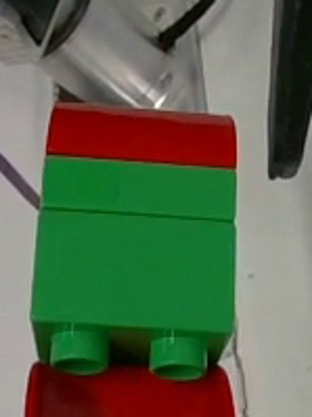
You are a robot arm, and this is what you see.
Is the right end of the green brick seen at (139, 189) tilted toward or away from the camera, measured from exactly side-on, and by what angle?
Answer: Away from the camera by 2°
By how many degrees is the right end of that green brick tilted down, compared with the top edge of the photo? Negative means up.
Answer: 3
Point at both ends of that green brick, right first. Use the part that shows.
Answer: (235, 194) and (42, 184)
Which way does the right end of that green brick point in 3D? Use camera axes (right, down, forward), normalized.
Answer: x=1.00, y=0.05, z=0.06
